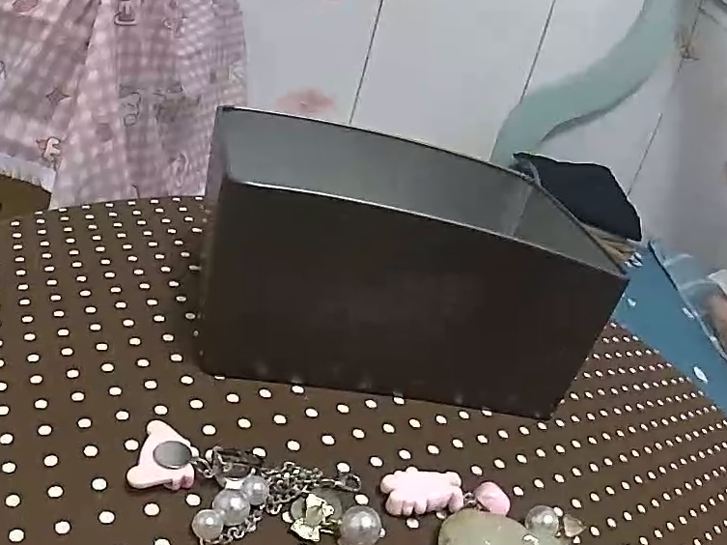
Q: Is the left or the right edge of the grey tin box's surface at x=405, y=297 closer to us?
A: left
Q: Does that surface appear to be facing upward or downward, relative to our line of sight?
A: down
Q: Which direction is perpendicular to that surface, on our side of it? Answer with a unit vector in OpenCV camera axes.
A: (0.20, 0.50, -0.84)
